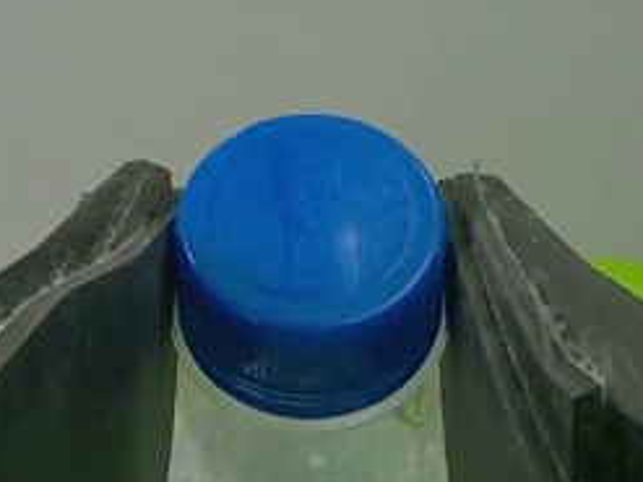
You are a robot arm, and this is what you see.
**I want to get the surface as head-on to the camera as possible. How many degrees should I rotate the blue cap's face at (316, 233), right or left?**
Turn it right by 2°.

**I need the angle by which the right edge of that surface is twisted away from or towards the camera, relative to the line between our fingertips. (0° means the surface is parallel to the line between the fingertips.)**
Towards the camera by 1°.

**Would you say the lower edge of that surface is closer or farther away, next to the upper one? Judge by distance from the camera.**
Closer.

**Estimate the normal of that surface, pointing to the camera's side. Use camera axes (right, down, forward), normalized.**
x=-0.02, y=-0.52, z=-0.85

